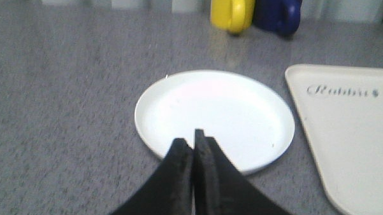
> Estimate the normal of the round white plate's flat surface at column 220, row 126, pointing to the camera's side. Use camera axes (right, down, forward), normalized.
[0.01, -0.79, -0.61]
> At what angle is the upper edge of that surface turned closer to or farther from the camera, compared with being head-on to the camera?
49° farther.
